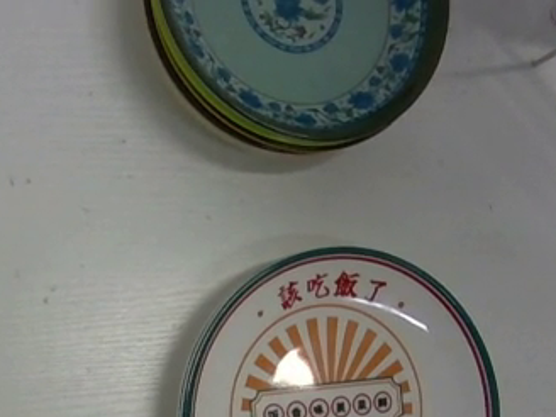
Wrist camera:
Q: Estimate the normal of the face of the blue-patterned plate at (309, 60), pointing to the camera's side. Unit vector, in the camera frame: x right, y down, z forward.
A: [0.40, -0.33, -0.86]
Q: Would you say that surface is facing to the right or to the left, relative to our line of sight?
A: right
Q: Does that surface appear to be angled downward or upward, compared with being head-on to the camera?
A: up
